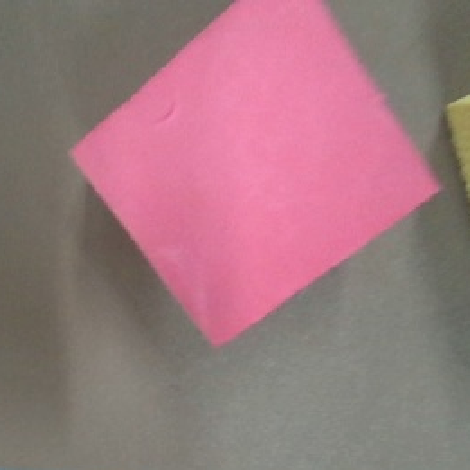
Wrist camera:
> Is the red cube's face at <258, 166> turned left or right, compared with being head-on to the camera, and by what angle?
right by 7 degrees
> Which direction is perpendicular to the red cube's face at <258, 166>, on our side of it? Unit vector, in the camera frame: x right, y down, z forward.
x=0.09, y=0.11, z=-0.99
